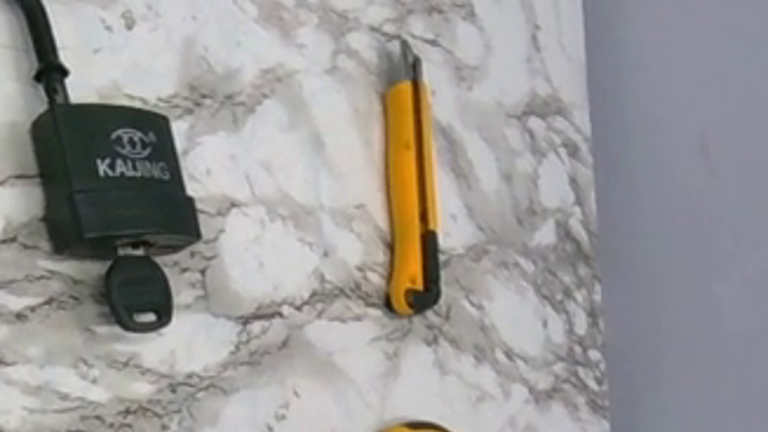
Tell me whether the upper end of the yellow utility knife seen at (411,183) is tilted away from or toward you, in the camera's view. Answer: Away.
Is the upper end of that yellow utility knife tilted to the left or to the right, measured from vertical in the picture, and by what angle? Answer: 3° left.
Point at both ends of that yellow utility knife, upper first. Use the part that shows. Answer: (404,40) and (417,313)
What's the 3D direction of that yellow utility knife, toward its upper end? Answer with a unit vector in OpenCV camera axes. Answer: [-0.06, -0.92, 0.39]
